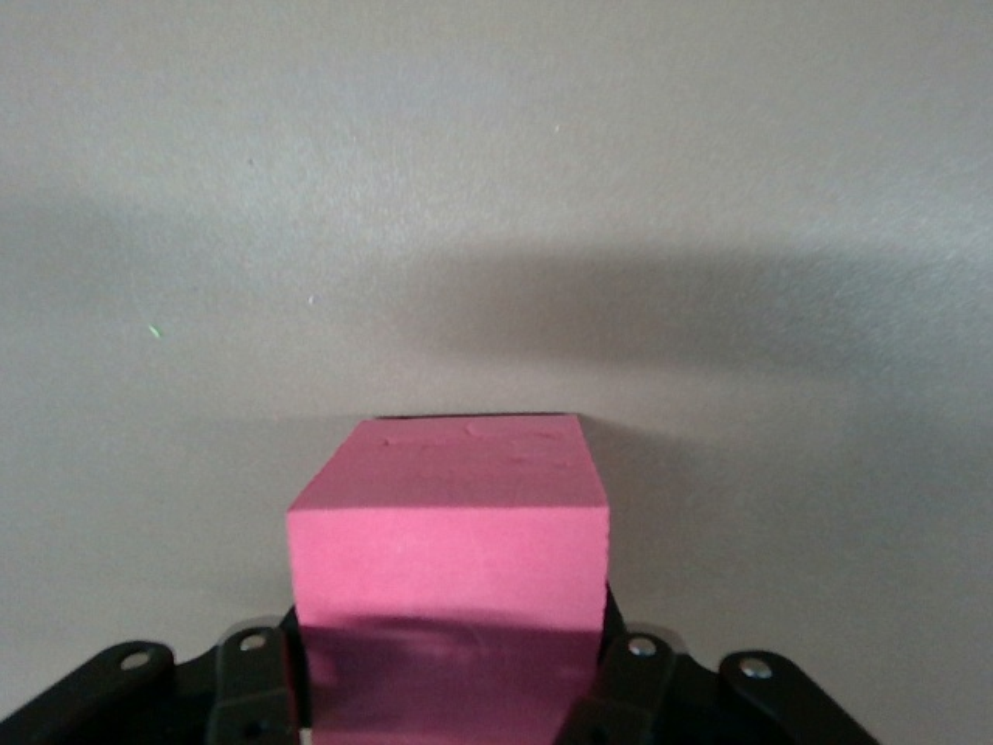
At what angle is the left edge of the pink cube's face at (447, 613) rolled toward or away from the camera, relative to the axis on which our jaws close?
2° away

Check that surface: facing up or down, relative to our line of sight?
Down

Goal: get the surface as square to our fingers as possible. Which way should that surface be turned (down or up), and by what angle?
Turn it 9° up

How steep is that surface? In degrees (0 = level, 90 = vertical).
4°

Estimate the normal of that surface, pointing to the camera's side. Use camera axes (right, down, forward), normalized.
(-0.03, 0.23, -0.97)

